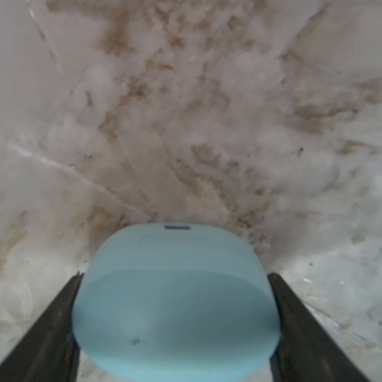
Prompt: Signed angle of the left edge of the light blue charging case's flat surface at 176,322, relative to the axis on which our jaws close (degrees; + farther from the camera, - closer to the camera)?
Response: 1

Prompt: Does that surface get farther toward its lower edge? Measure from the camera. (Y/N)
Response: Y

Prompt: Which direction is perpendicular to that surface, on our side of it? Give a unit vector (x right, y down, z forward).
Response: [0.04, 0.38, -0.92]

